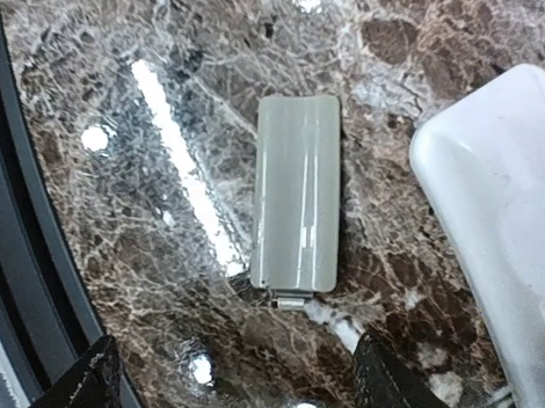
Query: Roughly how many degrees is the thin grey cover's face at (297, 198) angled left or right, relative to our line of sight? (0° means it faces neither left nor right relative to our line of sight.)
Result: Left by 3°
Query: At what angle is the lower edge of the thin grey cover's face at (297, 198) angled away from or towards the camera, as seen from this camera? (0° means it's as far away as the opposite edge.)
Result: Towards by 7°
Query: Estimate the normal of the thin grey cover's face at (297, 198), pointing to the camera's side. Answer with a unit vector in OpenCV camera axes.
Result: x=-0.11, y=-0.11, z=-0.99
